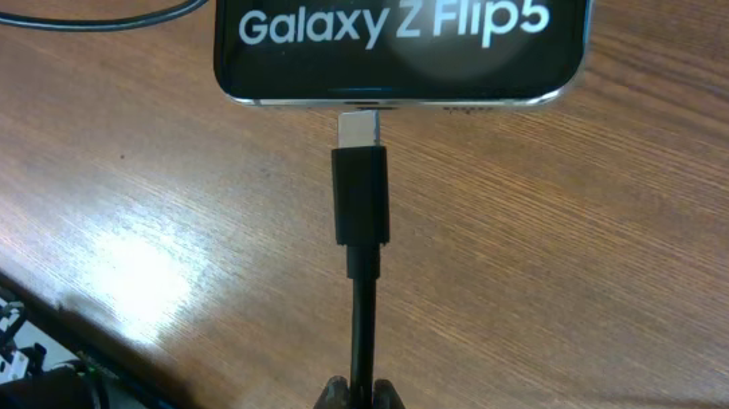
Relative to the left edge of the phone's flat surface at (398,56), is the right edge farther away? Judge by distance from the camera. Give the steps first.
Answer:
Normal (right, down, forward): (-0.27, -0.01, -0.96)
Result: No.
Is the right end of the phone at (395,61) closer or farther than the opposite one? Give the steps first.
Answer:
Ends: right (584,59); left (214,63)
Axis, left to right (right, down, forward): (0.96, 0.07, -0.27)
Result: Closer.
